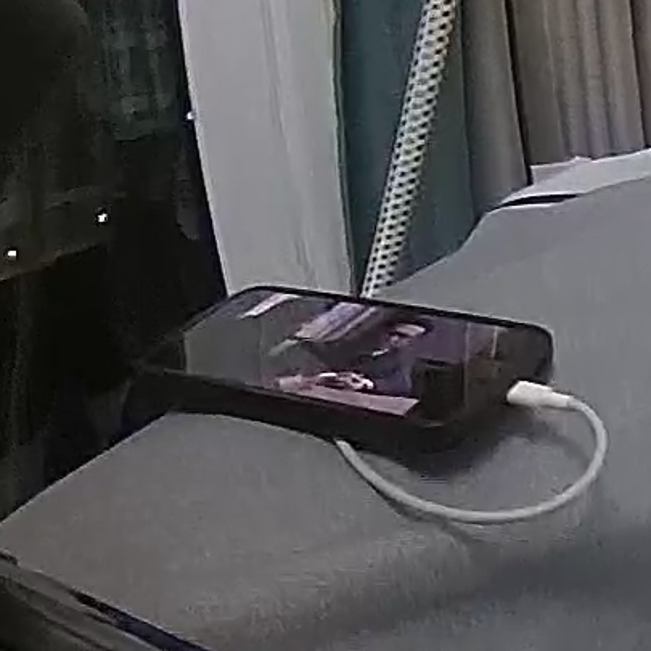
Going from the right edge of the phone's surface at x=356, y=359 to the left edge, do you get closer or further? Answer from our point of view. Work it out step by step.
Normal (right, down, forward): [-0.15, -0.91, -0.39]
Result: Further
